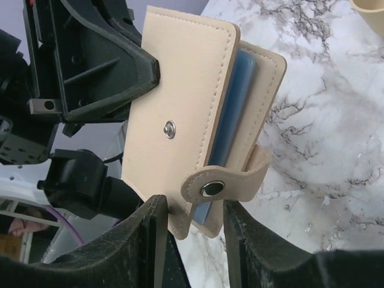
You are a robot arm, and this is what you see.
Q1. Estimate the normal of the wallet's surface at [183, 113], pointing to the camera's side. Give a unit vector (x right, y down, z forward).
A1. x=-0.77, y=0.05, z=-0.63

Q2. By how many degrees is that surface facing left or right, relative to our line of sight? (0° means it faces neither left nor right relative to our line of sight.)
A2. 52 deg left

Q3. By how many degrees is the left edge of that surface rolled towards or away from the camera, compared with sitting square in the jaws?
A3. 48 deg away from the camera

